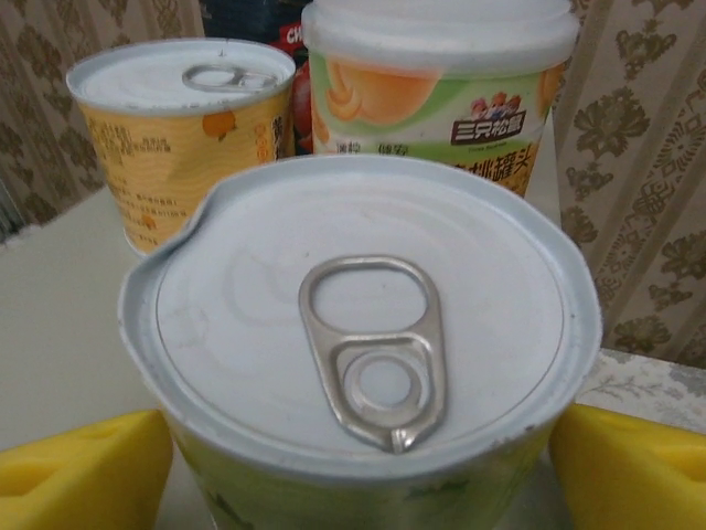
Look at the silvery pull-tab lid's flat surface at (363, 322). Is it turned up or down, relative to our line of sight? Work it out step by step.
Normal (right, down, forward): x=0.00, y=-0.78, z=-0.63
Result: up

